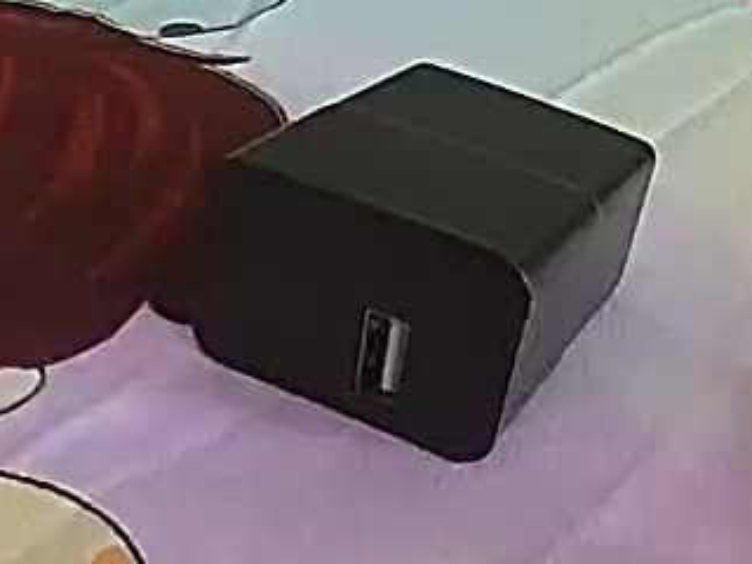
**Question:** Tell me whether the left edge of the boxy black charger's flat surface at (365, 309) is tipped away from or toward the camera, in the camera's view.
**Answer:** Away from the camera

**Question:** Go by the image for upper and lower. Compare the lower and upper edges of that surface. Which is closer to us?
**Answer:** The upper edge

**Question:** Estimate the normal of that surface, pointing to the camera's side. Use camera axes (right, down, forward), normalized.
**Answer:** (-0.46, 0.36, -0.81)

